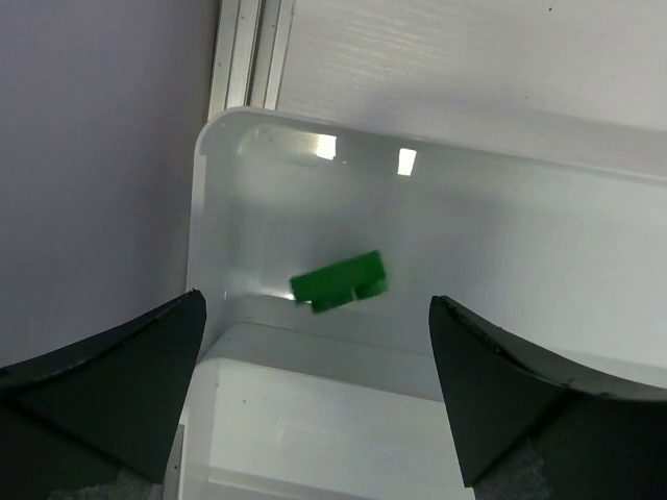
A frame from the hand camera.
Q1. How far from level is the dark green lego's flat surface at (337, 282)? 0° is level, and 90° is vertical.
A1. 4 deg

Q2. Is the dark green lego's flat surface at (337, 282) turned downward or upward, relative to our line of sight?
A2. Down

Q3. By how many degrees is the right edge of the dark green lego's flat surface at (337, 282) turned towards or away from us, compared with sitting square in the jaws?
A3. 3 deg towards

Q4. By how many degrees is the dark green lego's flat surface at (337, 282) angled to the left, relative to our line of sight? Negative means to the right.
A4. 3

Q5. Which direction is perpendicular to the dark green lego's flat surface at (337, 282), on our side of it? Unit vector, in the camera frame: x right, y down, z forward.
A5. (-0.06, 0.15, -0.99)

